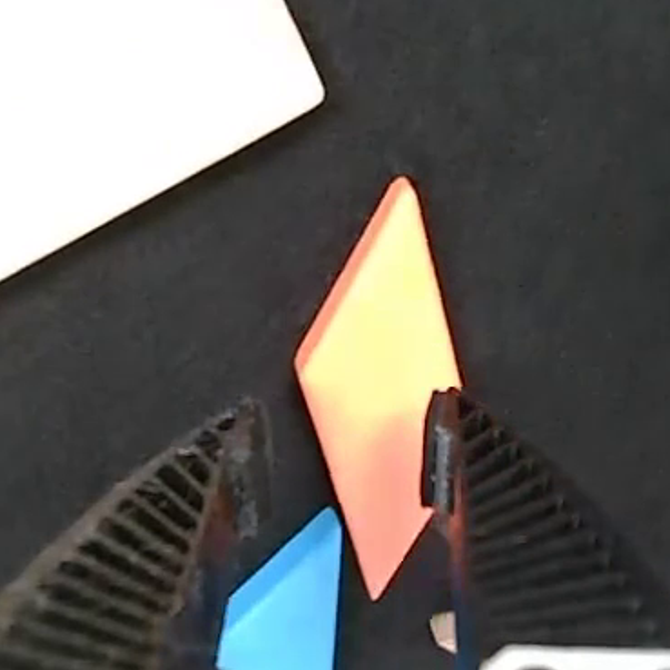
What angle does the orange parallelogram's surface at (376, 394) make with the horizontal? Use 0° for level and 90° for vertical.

0°.

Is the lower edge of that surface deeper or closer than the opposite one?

Deeper.

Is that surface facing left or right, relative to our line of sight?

Right.

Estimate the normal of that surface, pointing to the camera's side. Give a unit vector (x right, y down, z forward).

x=0.17, y=0.37, z=-0.91

